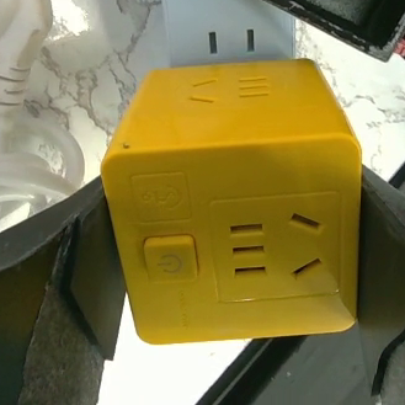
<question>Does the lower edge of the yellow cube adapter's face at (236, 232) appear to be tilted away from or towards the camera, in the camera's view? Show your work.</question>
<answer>Normal (right, down, forward): x=-0.03, y=0.48, z=-0.88
Result: Away from the camera</answer>
